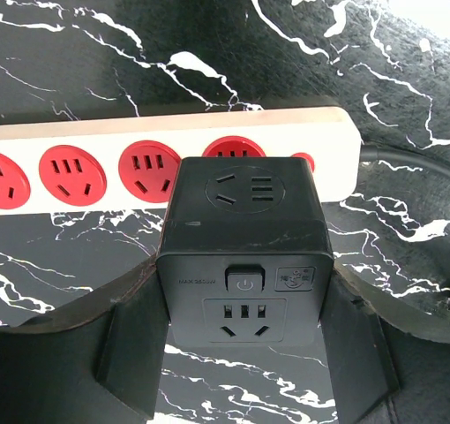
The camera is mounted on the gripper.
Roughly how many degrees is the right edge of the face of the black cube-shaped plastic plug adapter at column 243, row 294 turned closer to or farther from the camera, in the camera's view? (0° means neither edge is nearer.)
closer by 2 deg
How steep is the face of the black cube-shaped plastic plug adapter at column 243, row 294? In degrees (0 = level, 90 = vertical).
3 deg
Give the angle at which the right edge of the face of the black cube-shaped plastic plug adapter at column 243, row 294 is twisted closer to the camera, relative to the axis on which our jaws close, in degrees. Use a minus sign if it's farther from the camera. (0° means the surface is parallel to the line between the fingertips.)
0
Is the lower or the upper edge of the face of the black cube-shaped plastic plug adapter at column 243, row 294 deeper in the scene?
lower
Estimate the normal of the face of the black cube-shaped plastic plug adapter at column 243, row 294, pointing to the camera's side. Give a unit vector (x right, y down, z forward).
x=-0.07, y=0.57, z=-0.82
